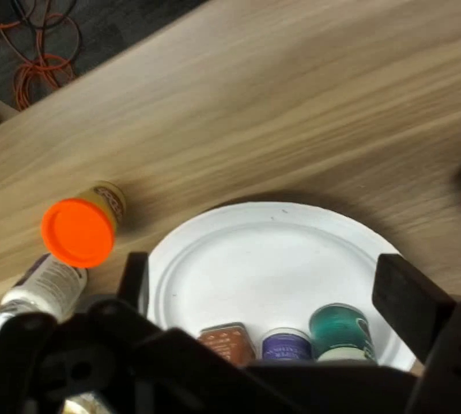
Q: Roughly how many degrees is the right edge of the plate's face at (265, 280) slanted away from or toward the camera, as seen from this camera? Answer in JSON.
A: {"direction": "toward", "degrees": 2}
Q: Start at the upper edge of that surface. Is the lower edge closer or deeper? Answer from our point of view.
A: deeper
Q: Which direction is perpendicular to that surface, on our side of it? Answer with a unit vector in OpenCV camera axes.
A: (-0.09, 0.44, -0.89)
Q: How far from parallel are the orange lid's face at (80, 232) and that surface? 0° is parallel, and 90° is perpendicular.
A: 4 degrees
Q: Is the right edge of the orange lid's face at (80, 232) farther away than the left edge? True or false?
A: false
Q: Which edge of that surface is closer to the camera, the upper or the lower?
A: upper
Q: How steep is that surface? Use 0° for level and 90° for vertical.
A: 3 degrees
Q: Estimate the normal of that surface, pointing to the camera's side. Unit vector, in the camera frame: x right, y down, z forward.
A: (-0.15, 0.43, -0.89)
